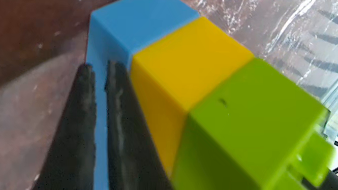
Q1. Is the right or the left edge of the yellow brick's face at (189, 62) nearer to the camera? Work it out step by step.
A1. Normal (right, down, forward): (0.27, -0.59, -0.76)
Result: The left edge.

